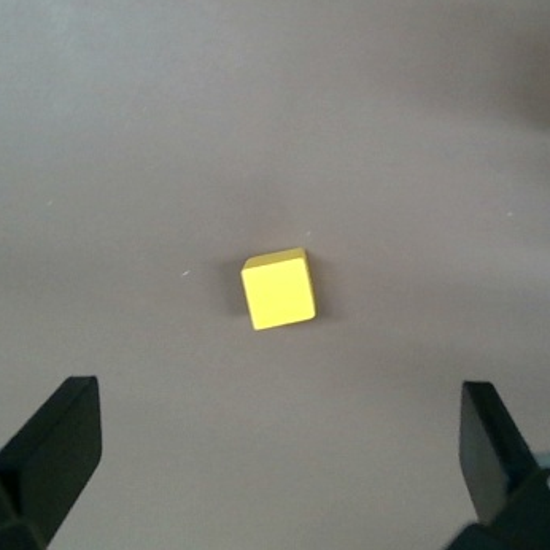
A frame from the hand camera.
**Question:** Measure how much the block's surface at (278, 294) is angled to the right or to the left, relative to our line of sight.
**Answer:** left by 5°

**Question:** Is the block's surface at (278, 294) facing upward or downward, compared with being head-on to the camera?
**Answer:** down

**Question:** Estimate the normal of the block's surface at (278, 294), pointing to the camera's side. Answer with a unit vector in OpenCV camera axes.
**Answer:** (-0.09, 0.18, -0.98)

